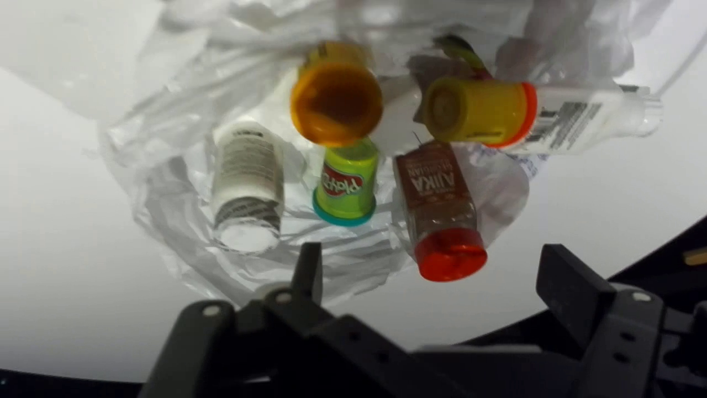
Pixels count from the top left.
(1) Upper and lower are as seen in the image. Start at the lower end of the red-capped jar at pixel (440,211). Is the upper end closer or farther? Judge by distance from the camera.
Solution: farther
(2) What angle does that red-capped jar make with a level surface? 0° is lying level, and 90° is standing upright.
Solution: 79 degrees
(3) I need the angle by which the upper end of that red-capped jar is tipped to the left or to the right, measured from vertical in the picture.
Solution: 13 degrees left
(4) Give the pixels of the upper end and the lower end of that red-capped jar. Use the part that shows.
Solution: (424,143) and (456,279)
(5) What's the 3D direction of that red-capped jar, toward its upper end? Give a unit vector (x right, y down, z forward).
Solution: (-0.10, -0.87, 0.49)
